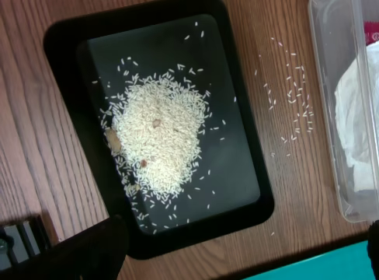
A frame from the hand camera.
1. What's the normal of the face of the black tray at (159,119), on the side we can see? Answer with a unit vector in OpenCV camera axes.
[-0.06, 0.15, -0.99]
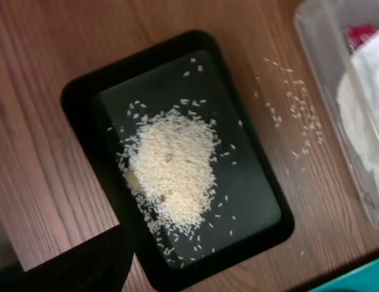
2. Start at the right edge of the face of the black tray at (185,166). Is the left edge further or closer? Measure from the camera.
further
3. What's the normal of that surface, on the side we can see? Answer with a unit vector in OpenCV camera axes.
[-0.16, 0.03, -0.99]
